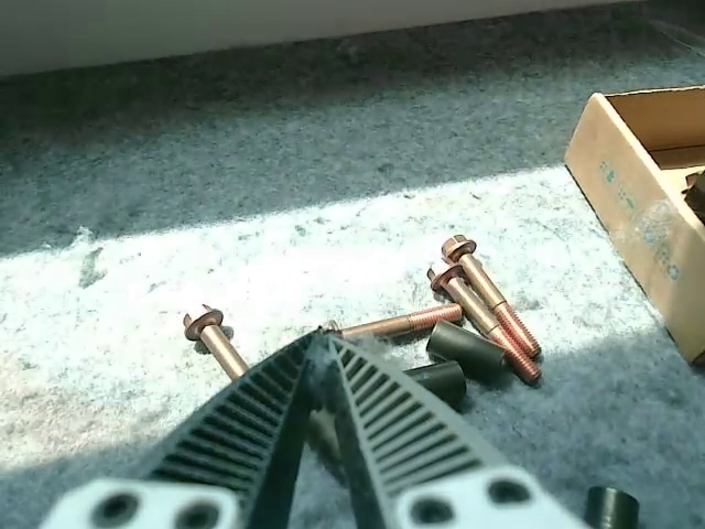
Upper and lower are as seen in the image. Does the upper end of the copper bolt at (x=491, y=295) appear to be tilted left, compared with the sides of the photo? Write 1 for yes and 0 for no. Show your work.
Ends: upper (x=449, y=238); lower (x=536, y=356)
Result: 1

